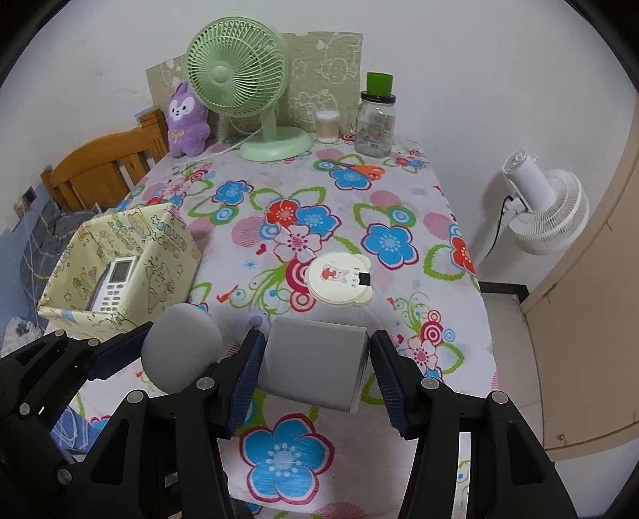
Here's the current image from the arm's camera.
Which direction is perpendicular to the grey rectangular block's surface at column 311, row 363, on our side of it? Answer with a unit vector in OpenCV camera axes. x=-0.24, y=-0.53, z=-0.82
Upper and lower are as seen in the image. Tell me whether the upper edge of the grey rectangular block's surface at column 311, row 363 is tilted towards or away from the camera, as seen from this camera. Away from the camera.
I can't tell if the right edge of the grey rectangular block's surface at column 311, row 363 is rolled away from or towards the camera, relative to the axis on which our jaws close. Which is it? Towards the camera.
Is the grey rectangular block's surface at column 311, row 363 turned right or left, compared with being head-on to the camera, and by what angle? Left by 16 deg.
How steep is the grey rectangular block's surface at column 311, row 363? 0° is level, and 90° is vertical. 15 deg.
